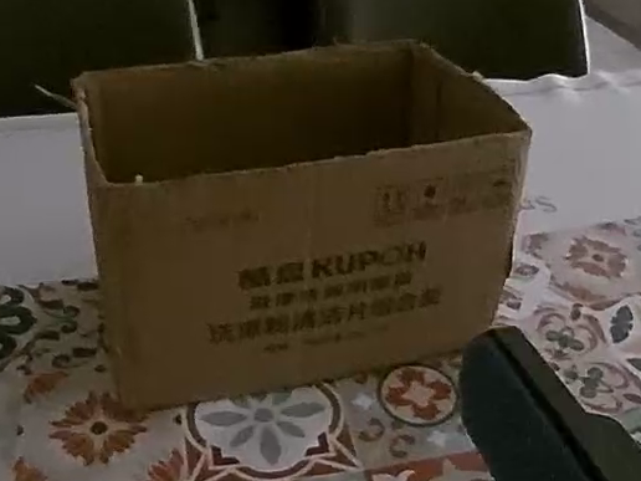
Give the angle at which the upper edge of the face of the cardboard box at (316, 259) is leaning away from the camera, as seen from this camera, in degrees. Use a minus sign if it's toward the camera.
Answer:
-37
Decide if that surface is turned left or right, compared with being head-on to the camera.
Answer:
right
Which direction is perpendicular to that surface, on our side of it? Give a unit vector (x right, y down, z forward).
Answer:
x=0.32, y=0.55, z=-0.77
